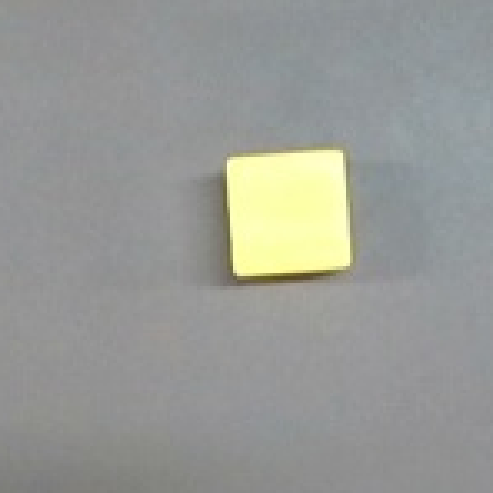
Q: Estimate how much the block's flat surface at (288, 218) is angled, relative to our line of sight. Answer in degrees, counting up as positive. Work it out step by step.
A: Normal (right, down, forward): [-0.10, 0.01, -0.99]
Result: 1
